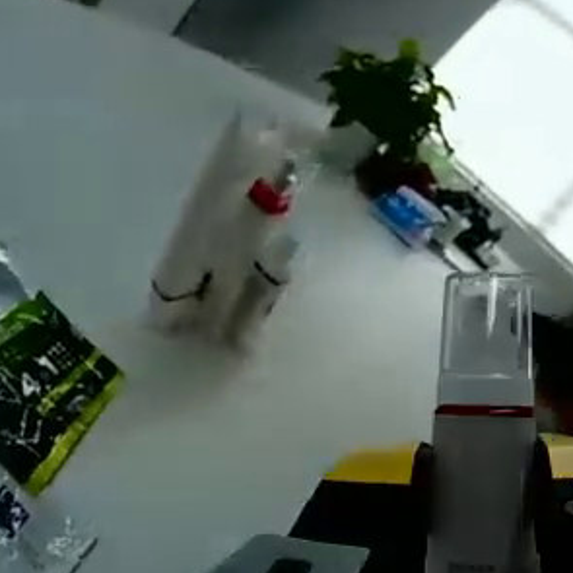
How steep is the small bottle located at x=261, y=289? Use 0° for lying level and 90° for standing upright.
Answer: 85°
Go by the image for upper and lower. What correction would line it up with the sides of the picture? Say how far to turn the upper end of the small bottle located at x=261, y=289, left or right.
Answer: Turn it left by 28°
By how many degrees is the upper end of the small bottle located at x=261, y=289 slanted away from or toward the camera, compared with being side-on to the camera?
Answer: Toward the camera by 30°
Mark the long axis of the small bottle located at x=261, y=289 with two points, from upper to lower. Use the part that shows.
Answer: x=291, y=235 and x=233, y=345
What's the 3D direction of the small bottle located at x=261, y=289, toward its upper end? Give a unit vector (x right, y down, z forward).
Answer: [0.45, -0.76, -0.46]
